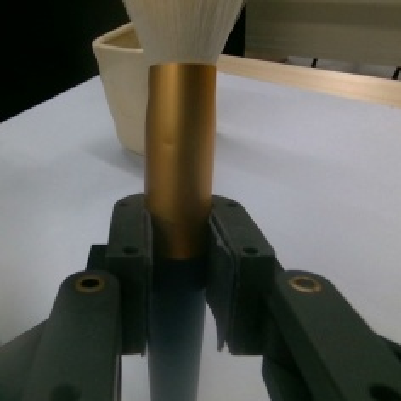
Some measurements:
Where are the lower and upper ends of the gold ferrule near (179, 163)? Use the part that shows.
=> (178, 259) and (179, 63)
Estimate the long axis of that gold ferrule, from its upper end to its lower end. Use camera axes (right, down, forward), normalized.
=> [-0.02, 0.97, 0.26]
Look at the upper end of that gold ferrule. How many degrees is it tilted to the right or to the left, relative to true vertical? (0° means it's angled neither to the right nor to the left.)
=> to the right by 11 degrees
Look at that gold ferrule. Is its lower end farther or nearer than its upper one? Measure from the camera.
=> farther
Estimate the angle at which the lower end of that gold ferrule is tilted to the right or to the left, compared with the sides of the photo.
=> 0 degrees
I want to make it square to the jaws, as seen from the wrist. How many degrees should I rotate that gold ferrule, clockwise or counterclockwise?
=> turn it clockwise by 1 degree
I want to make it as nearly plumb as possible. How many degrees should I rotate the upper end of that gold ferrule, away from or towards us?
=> turn it towards us by 24 degrees
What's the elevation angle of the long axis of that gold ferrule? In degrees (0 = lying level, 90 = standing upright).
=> 64 degrees
